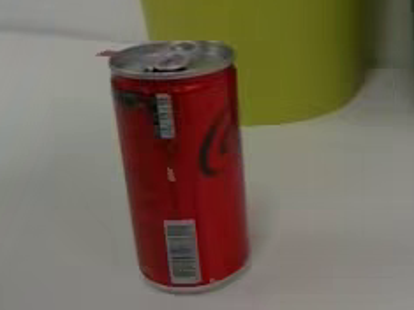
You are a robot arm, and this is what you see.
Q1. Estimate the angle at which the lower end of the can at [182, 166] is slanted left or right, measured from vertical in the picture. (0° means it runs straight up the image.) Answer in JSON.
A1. {"direction": "right", "degrees": 6}

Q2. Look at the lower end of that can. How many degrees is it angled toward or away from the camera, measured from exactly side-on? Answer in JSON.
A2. {"direction": "away", "degrees": 26}

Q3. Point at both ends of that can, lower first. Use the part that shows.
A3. [194, 290] and [170, 41]

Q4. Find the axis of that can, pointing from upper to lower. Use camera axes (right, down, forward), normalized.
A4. (0.07, 0.91, 0.41)

